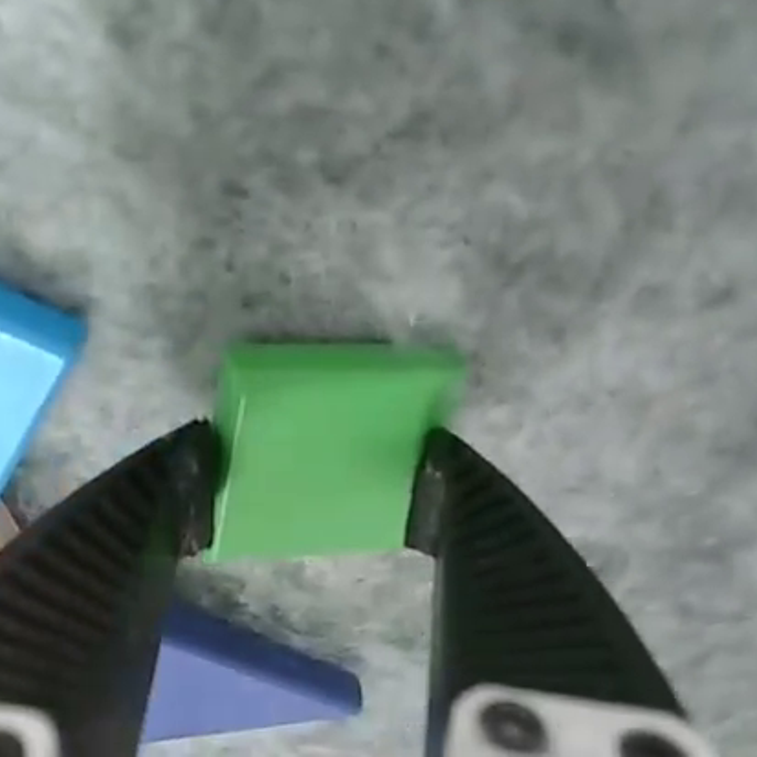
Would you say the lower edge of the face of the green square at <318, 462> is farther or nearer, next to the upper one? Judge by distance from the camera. farther
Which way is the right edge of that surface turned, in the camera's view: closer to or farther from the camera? farther from the camera
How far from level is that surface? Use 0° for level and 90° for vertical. 11 deg
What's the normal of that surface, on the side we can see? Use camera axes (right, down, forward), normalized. (0.27, 0.57, -0.78)
